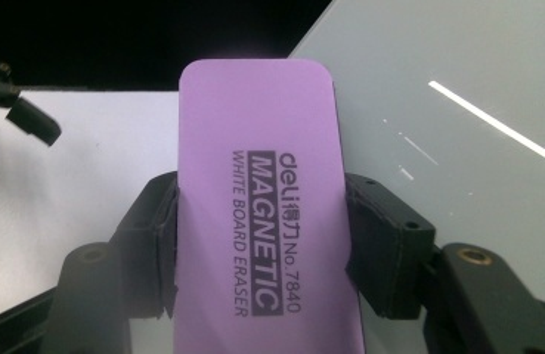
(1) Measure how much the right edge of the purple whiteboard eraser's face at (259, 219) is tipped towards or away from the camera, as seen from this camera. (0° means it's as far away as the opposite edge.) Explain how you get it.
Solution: Normal (right, down, forward): [0.12, -0.22, -0.97]
Result: away by 5°
